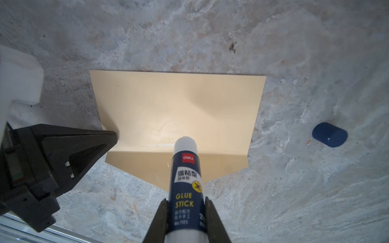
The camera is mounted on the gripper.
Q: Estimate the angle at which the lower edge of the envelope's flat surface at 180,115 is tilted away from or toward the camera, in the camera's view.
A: 17 degrees away.
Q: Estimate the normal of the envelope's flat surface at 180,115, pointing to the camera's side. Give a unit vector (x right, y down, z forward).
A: x=0.04, y=0.34, z=-0.94
